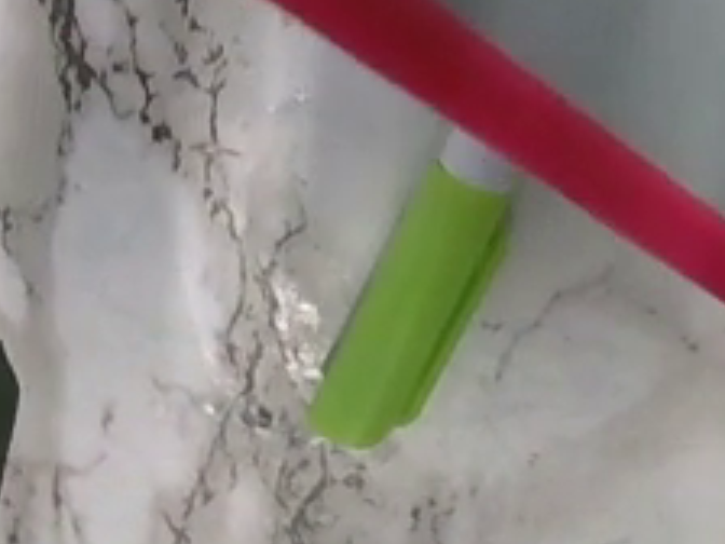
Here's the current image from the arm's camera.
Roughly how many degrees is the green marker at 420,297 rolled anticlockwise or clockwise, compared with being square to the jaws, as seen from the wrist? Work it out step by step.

Ends: upper 490,147; lower 348,450
Axis, lower to upper (right, down, forward): x=0.37, y=-0.83, z=-0.41
Fingers: x=0.03, y=-0.79, z=0.61
Result: 26° clockwise

